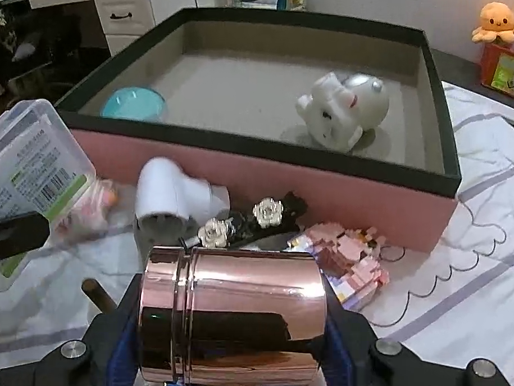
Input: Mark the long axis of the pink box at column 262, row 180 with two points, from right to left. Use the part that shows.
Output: column 451, row 224 and column 70, row 141
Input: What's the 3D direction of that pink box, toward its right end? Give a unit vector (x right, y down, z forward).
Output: [0.95, 0.22, -0.23]
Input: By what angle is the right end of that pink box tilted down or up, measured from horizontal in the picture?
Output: down by 12°
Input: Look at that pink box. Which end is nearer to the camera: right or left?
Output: the right end
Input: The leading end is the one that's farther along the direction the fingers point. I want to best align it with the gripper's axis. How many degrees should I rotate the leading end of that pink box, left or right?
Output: turn it right by 69°
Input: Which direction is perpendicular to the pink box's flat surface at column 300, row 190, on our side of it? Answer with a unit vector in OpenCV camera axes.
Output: [-0.31, 0.68, -0.66]
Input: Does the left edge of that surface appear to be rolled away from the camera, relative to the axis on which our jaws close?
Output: yes
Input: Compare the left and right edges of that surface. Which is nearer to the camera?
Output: the right edge
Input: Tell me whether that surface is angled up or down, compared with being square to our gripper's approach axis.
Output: down
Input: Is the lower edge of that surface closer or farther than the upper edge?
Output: farther
